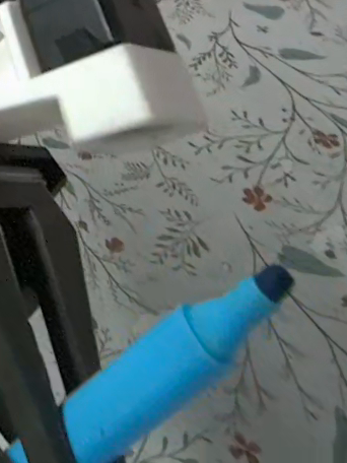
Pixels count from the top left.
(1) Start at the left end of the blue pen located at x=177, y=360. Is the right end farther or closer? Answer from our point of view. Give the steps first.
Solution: Ends: right x=291, y=275; left x=65, y=443
Axis, left to right (right, down, forward): [0.69, -0.60, -0.41]
Result: closer
